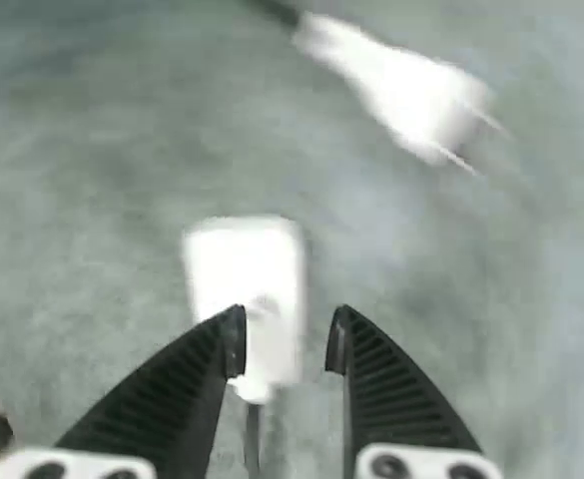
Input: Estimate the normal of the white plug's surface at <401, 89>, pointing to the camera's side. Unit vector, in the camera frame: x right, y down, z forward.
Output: [0.06, 0.40, -0.91]
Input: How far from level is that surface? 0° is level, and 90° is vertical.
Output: 1 degree
